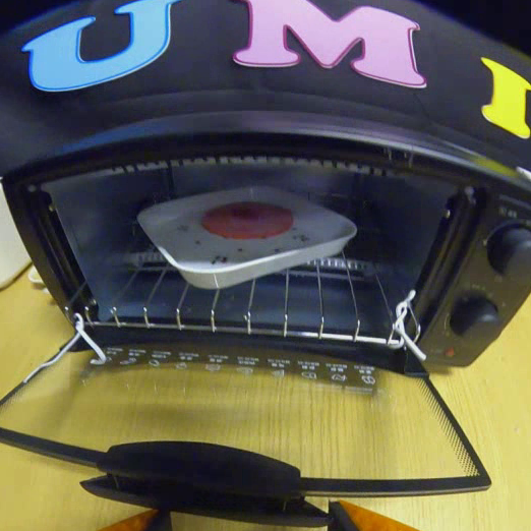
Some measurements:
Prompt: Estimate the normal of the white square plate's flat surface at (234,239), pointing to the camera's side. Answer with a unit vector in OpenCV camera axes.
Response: [0.05, -0.78, -0.63]

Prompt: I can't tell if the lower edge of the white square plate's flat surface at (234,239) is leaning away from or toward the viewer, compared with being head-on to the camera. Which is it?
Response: Toward.

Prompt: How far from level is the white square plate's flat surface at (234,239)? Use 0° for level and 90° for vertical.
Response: 4°.

